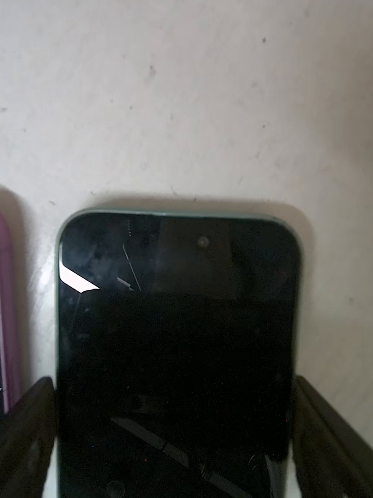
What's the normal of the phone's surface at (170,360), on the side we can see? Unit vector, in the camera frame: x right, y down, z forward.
x=0.04, y=0.12, z=-0.99
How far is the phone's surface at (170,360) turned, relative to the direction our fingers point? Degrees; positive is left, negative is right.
1
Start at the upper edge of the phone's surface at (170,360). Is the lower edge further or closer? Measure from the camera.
further
